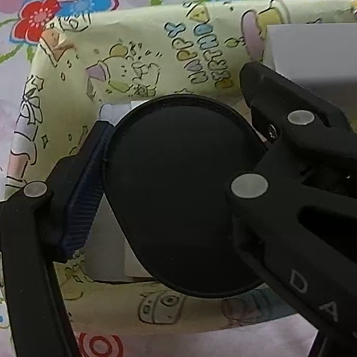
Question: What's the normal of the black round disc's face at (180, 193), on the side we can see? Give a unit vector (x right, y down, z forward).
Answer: [-0.08, -0.25, -0.96]

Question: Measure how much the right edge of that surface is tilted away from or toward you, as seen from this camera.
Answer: toward me by 4 deg

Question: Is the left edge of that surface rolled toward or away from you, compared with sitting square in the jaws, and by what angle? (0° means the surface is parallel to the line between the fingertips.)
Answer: away from me by 3 deg

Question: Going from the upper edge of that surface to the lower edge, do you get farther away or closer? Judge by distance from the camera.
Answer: closer

